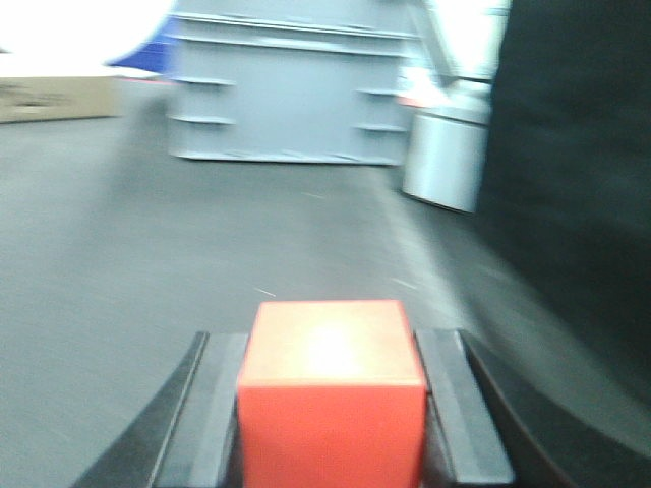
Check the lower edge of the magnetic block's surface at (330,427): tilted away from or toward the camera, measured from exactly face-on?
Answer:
away
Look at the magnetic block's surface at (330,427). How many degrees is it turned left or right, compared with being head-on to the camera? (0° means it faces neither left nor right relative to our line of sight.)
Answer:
right by 1 degree
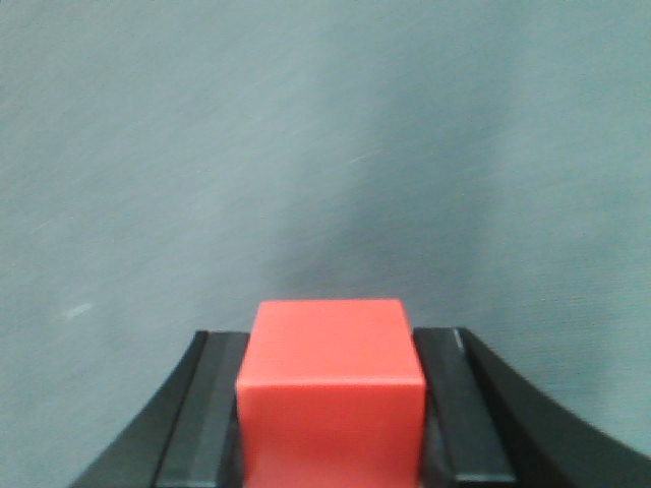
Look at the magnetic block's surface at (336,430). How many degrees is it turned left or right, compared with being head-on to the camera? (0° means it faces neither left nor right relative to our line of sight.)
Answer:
0 degrees
